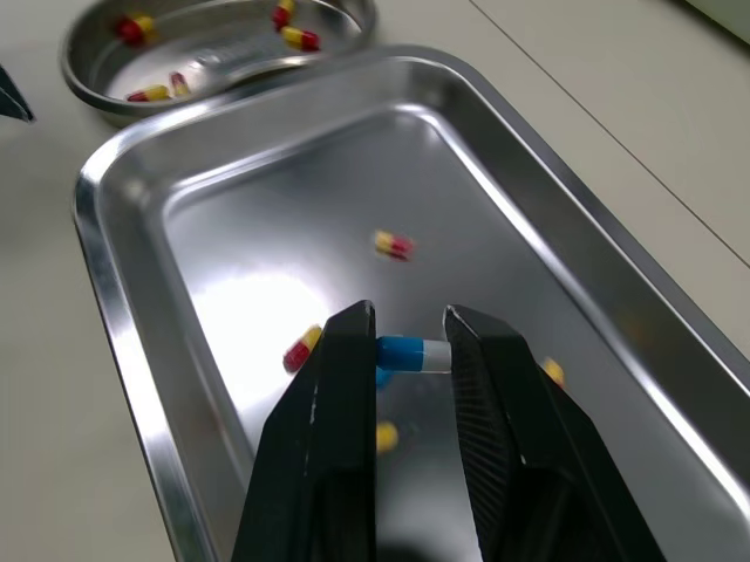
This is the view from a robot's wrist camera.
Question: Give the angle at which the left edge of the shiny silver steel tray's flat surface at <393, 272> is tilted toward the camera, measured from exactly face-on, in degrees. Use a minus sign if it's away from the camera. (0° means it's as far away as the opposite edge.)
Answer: 6

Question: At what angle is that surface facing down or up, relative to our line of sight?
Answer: Up by 29°

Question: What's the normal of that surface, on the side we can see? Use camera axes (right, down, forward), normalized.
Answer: x=0.06, y=-0.47, z=-0.88

